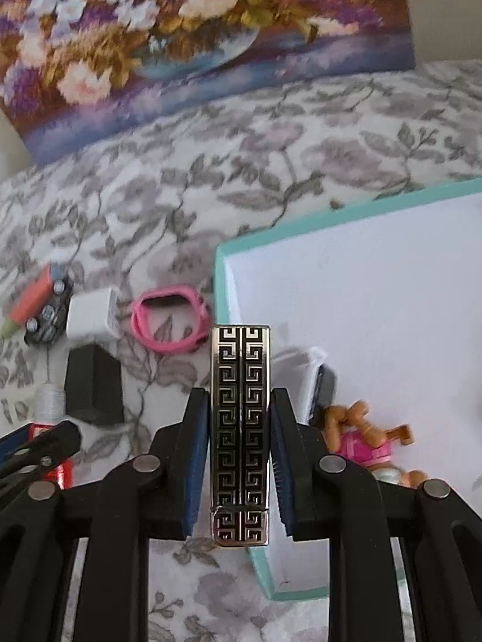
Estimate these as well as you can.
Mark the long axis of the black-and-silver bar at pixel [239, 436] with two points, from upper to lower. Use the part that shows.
[240, 324] and [238, 548]
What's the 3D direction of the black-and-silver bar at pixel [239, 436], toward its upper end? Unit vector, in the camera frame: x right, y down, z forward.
(0.00, -0.99, 0.14)
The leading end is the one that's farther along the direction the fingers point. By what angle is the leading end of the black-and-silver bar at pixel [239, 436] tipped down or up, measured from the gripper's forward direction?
64° up
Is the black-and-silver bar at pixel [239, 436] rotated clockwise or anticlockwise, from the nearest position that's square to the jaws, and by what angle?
0°
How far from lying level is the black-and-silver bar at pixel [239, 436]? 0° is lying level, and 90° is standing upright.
16°
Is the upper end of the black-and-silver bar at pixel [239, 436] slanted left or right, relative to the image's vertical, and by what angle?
1° right
